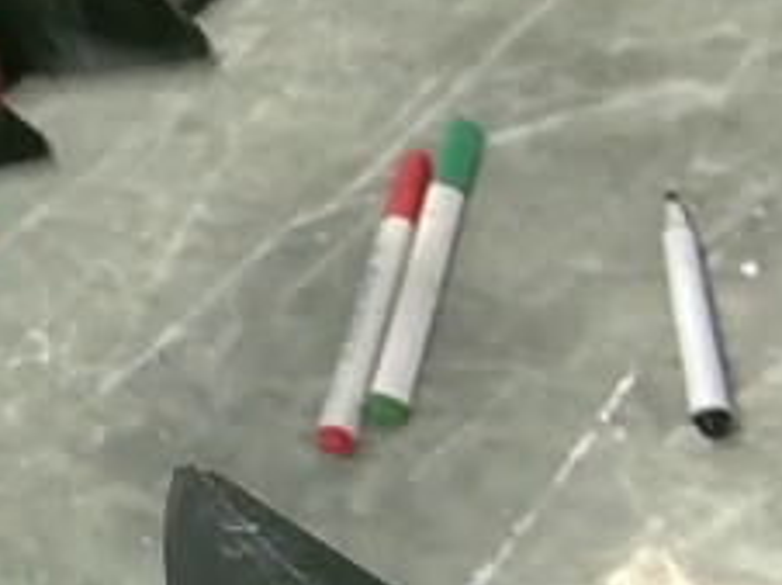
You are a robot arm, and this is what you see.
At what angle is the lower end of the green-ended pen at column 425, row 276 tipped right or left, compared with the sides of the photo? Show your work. Ends: lower column 382, row 428; upper column 469, row 119
Result: left by 16 degrees
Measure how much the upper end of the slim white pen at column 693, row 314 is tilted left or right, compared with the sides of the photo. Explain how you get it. Ends: upper column 671, row 192; lower column 716, row 438
Result: left by 10 degrees
